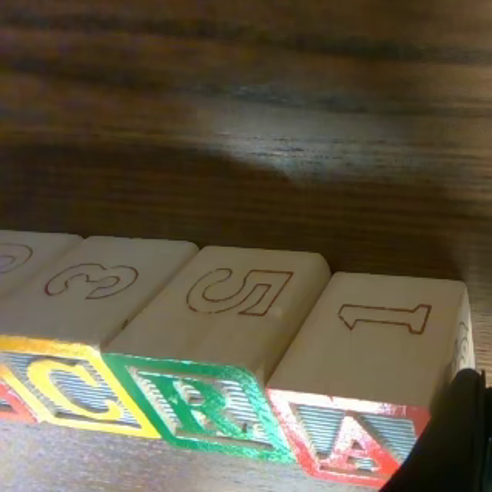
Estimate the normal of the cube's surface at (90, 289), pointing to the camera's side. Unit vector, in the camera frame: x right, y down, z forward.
x=-0.31, y=-0.76, z=-0.57
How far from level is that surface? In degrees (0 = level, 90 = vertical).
87°
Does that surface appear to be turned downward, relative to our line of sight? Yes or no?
No
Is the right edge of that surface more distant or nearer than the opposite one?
Nearer
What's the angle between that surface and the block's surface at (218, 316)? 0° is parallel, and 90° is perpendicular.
2°
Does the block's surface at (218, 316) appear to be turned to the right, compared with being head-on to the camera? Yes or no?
No
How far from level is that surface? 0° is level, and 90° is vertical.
85°
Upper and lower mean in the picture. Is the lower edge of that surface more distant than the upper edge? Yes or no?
No
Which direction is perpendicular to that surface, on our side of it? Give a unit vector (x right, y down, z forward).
x=-0.33, y=-0.74, z=-0.59
